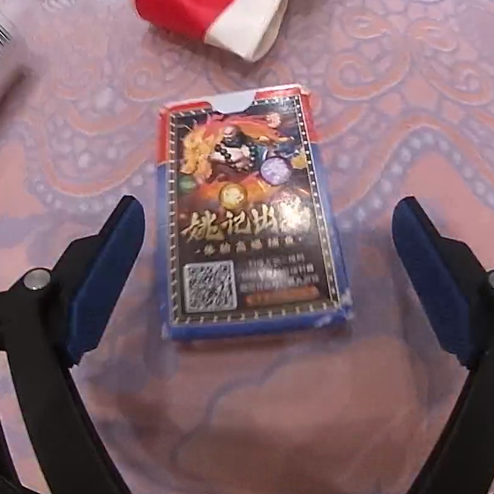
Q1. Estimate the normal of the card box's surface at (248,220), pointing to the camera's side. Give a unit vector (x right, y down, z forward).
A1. [-0.15, -0.24, -0.96]

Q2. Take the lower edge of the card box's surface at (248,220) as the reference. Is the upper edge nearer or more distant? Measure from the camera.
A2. More distant

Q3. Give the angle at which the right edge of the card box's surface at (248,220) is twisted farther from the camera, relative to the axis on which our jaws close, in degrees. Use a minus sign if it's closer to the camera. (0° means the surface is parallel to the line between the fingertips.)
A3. -5

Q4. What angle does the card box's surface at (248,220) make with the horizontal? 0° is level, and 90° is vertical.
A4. 1°

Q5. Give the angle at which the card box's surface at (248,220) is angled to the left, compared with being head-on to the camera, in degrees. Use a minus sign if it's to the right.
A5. 9

